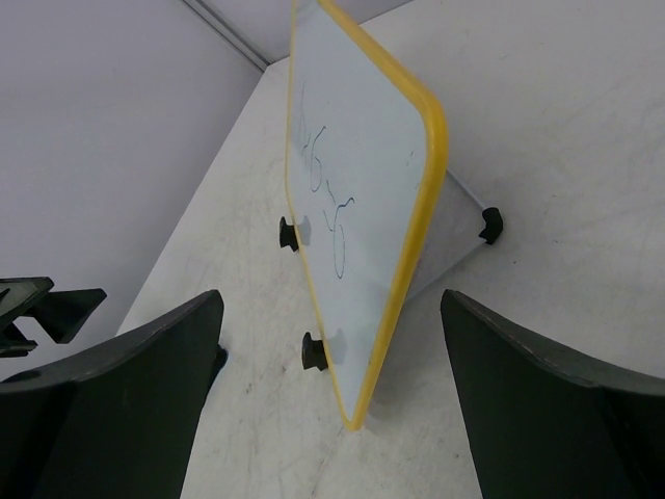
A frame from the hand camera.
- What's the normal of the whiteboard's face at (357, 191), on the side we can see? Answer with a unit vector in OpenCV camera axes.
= [-0.97, 0.06, -0.23]
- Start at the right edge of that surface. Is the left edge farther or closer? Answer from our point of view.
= farther
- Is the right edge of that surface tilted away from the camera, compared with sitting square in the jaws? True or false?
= false
